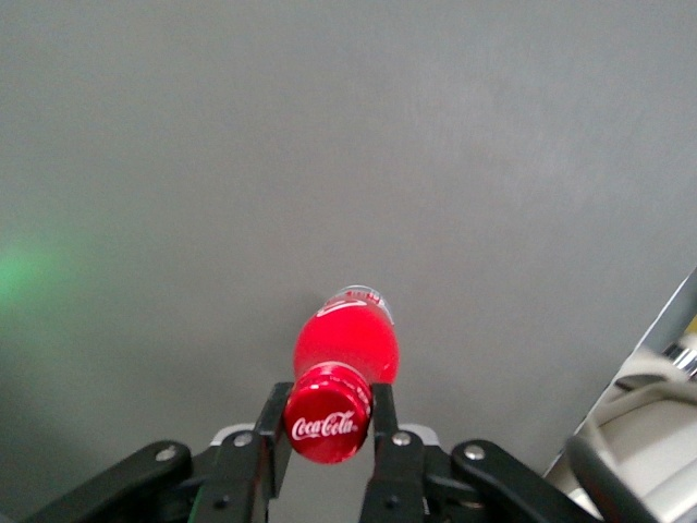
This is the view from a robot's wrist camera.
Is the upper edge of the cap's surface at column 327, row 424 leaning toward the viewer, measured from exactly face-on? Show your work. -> Normal (right, down, forward): [-0.02, 0.11, -0.99]
Result: Yes
